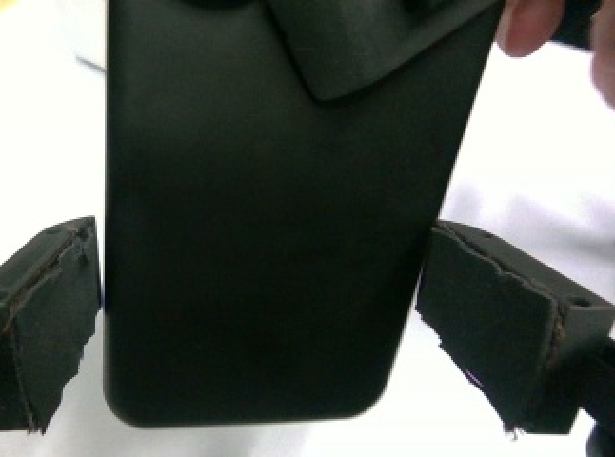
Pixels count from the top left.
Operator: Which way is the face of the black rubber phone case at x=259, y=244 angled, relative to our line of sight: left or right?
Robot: Right
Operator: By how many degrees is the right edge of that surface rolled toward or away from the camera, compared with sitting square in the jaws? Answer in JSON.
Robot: {"direction": "away", "degrees": 5}
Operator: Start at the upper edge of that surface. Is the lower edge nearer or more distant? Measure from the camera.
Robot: More distant
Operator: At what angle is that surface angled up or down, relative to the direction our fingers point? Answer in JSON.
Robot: {"direction": "down", "degrees": 2}
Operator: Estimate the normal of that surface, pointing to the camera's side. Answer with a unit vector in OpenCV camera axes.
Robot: x=0.28, y=0.33, z=-0.90
